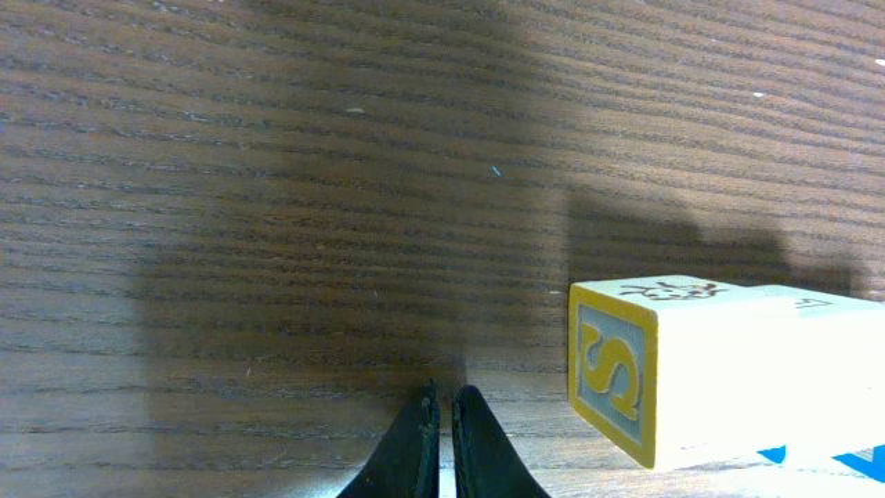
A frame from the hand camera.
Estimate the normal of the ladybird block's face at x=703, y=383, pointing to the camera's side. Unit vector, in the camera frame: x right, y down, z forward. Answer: (0.21, 0.03, -0.98)
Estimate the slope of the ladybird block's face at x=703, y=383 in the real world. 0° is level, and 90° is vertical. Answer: 4°.
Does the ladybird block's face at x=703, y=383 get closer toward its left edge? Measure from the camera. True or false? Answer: True.
